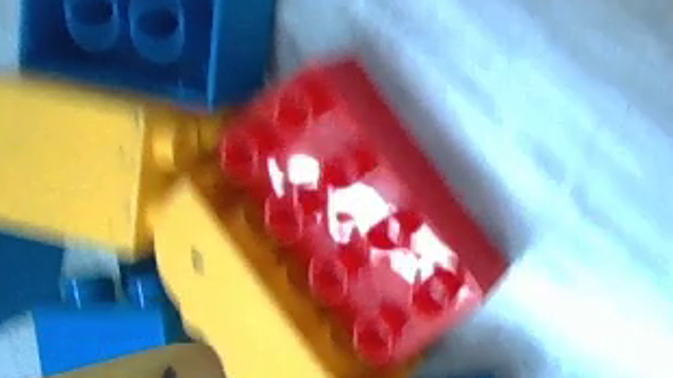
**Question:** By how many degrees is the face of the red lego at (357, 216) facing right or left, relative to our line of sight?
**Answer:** 23° left

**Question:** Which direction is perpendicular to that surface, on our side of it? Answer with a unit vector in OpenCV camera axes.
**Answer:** x=-0.40, y=0.21, z=-0.89

